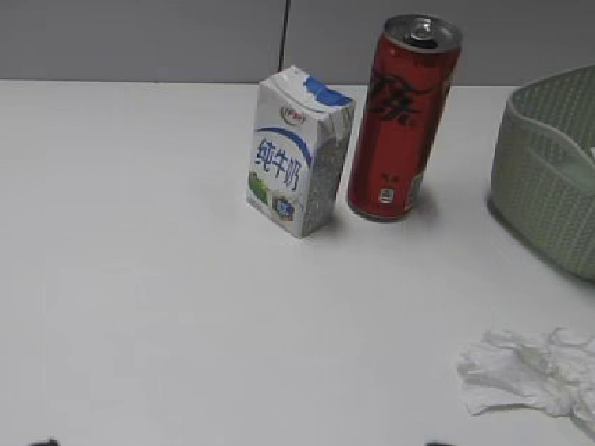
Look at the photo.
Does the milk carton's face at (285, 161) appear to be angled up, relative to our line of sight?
no
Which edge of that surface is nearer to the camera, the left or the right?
the right edge
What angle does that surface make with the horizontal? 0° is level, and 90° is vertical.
90°
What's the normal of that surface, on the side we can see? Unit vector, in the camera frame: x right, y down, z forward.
[-0.70, 0.38, -0.60]
